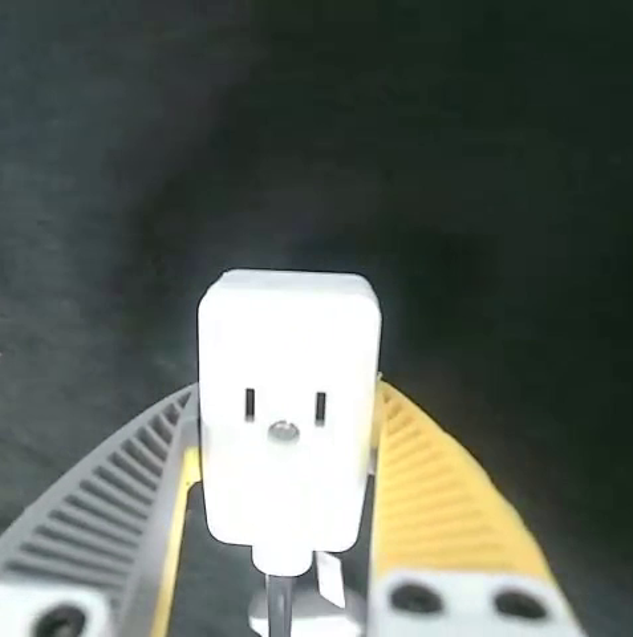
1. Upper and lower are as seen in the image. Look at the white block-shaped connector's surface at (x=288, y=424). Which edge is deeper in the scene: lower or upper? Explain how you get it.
Normal (right, down, forward): x=0.03, y=0.23, z=-0.97
Result: Lower.
